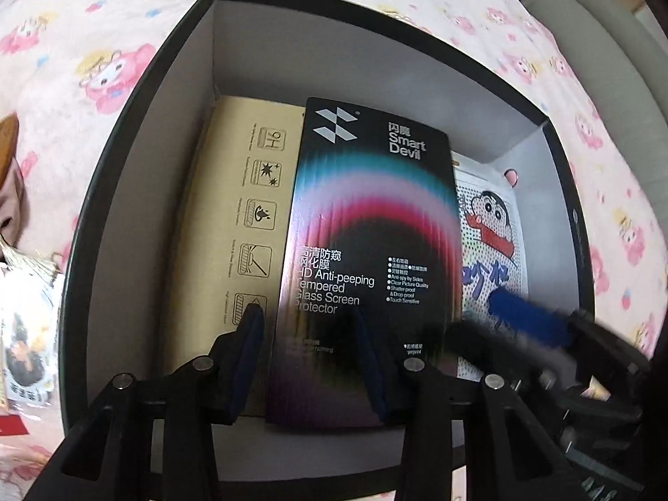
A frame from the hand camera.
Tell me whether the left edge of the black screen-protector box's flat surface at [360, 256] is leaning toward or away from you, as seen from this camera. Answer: Toward.
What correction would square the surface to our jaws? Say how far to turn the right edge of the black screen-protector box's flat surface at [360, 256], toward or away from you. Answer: Turn it 7° toward me.
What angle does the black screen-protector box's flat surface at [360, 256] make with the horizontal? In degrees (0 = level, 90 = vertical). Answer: 0°.
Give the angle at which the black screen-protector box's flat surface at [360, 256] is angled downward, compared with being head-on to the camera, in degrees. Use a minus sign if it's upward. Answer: -12
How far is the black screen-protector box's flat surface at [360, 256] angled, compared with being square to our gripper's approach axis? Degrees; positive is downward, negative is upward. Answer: -30
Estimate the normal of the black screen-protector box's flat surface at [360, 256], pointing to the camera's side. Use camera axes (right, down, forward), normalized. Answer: (0.23, -0.21, -0.95)
